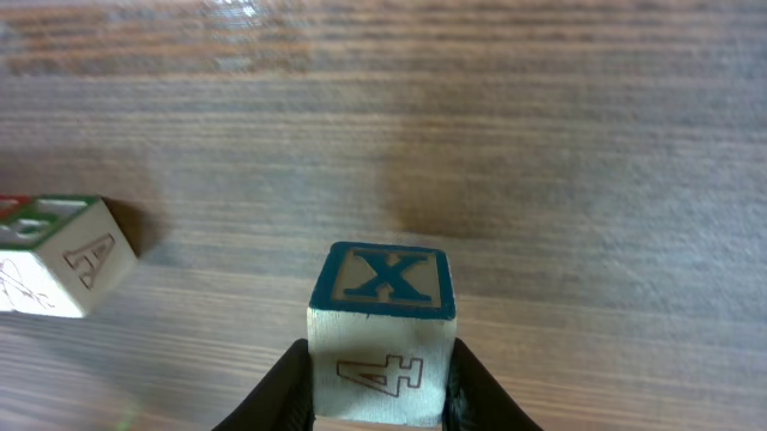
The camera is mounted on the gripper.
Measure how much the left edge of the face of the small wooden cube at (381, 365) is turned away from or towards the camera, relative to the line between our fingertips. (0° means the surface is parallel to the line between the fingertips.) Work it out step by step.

Normal (right, down, forward): (-0.11, 0.38, -0.92)
Line between the fingertips: (1.00, 0.01, 0.00)
Result: 6° away.

